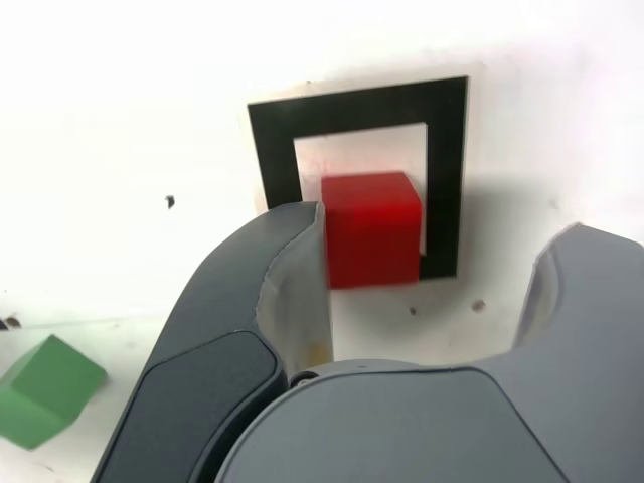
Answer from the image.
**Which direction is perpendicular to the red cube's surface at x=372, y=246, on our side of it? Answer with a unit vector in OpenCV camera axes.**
(0.02, 0.48, -0.88)

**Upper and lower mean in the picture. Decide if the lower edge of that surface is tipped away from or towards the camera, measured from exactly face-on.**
away

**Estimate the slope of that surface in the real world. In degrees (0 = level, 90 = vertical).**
1°

